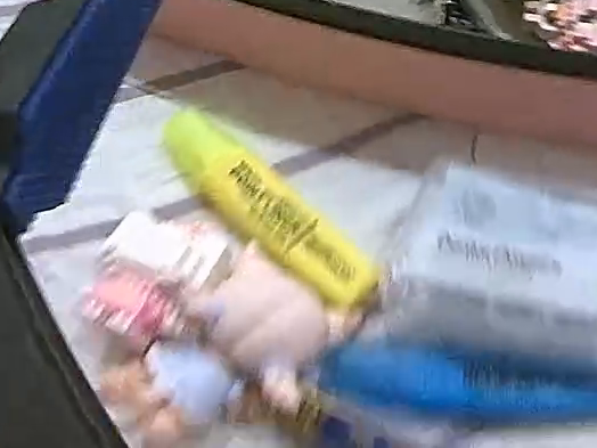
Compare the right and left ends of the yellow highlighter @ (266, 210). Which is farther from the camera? The left end
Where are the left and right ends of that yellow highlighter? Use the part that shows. (170, 118) and (369, 295)
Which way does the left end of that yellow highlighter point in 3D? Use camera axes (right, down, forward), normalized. (-0.70, -0.64, 0.31)
